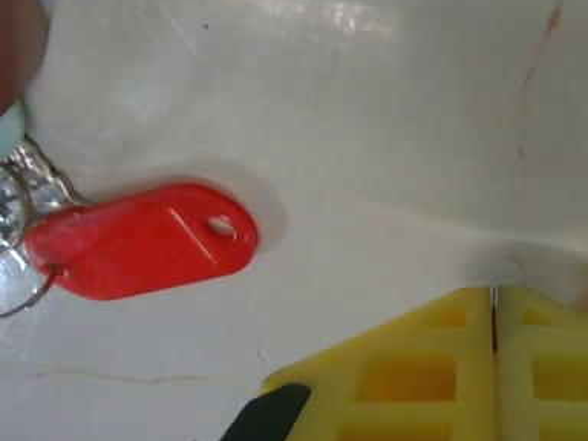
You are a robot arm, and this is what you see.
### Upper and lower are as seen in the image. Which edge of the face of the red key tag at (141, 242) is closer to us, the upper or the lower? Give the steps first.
Normal (right, down, forward): (-0.31, 0.66, -0.69)
Result: the upper edge

